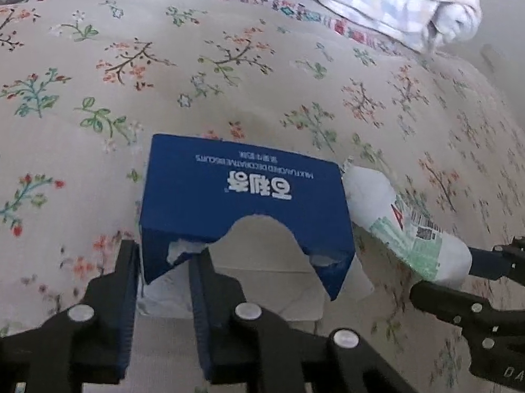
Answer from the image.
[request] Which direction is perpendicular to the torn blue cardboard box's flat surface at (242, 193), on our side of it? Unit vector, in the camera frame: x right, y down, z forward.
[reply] x=0.38, y=-0.55, z=-0.74
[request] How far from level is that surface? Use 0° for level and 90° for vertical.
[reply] 9 degrees
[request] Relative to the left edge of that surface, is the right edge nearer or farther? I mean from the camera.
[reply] farther
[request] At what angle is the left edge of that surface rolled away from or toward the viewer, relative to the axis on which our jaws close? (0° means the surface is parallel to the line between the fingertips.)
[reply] toward by 7 degrees
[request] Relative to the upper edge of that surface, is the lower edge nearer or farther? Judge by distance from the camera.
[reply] nearer
